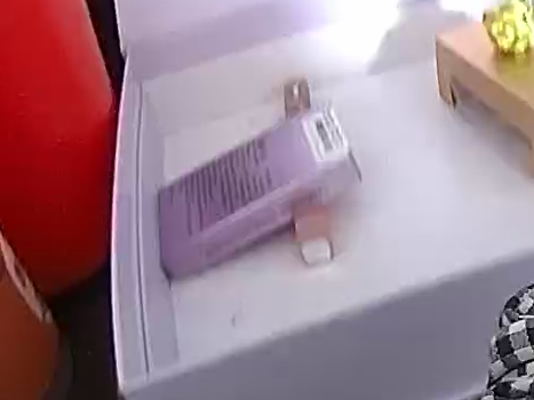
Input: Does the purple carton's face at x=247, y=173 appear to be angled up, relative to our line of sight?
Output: yep
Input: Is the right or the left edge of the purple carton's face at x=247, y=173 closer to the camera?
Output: right
